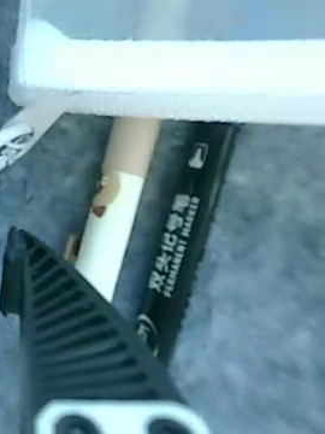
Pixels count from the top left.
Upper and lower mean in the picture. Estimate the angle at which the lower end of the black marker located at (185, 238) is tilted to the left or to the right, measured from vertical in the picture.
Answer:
17 degrees to the left
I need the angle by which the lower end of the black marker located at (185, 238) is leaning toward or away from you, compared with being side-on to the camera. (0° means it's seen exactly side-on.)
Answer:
2 degrees away from me
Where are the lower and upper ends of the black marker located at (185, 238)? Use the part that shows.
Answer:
(148, 356) and (221, 121)
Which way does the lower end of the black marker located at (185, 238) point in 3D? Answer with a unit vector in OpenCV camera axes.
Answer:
(-0.30, 0.95, 0.01)
